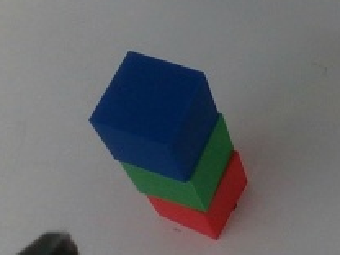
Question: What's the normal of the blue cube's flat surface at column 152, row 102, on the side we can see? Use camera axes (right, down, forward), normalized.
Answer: x=-0.21, y=-0.38, z=-0.90

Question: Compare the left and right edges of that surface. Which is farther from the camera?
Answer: left

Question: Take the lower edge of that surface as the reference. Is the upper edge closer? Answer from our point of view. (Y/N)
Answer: N

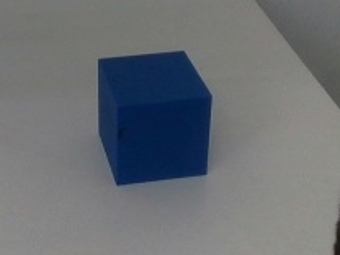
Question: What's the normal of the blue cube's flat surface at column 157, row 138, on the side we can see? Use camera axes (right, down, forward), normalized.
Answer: x=0.26, y=0.57, z=-0.78

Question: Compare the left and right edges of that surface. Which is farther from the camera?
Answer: right

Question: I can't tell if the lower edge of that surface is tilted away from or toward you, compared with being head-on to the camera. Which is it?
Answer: away

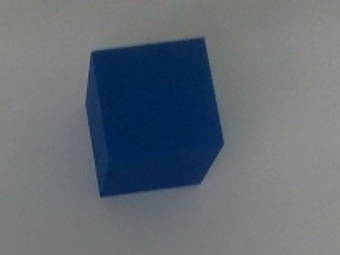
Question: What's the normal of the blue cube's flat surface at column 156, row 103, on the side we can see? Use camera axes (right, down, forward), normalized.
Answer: x=0.12, y=-0.42, z=-0.90

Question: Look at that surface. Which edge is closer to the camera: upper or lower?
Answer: lower

